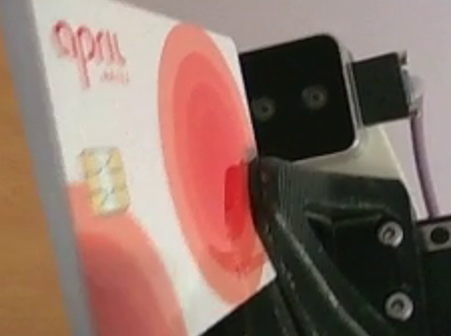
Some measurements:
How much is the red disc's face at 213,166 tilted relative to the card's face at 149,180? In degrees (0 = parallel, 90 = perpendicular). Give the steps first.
Normal (right, down, forward): (0.94, -0.18, -0.31)
Other normal: (0.94, -0.17, -0.31)
Result: 0 deg.
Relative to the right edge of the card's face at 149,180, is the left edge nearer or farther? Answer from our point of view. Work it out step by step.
Normal (right, down, forward): (0.94, -0.17, -0.31)
Result: Nearer.
